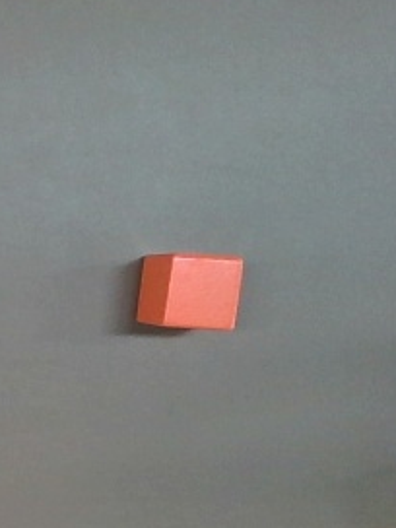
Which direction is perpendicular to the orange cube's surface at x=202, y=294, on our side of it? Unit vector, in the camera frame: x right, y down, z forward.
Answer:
[0.43, -0.02, -0.90]
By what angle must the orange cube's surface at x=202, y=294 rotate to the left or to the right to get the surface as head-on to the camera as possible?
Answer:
Turn it 26° left
